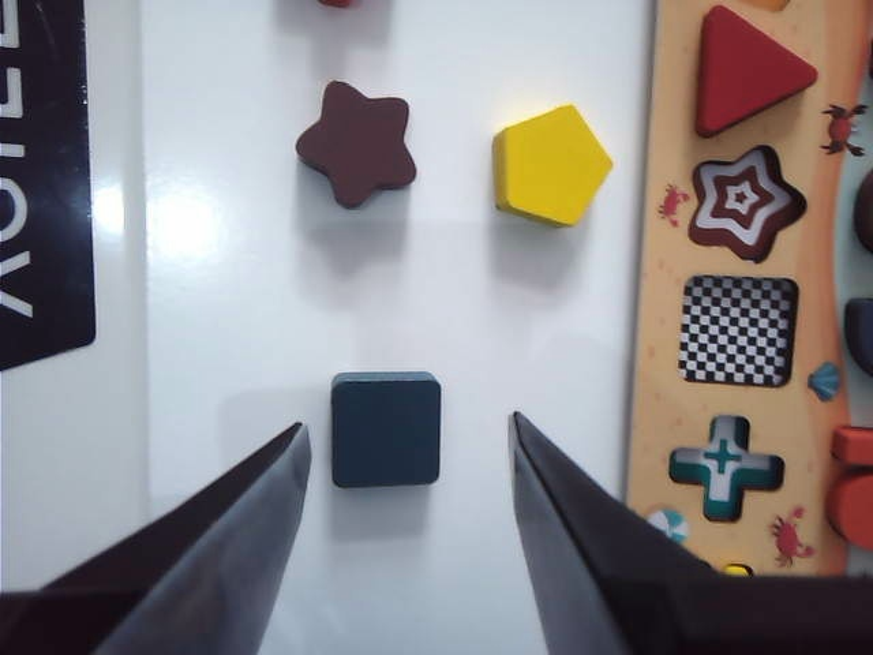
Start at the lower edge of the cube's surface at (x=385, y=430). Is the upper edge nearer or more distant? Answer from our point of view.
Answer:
Nearer
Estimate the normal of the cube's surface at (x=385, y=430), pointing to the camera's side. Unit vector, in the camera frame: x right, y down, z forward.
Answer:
(0.16, 0.12, -0.98)
